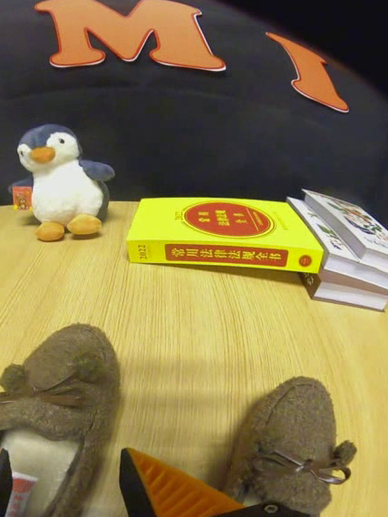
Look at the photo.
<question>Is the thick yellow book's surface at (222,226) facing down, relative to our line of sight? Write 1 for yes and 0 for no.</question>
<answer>0</answer>
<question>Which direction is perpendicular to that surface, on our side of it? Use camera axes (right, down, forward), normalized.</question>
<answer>x=-0.01, y=-0.83, z=-0.56</answer>
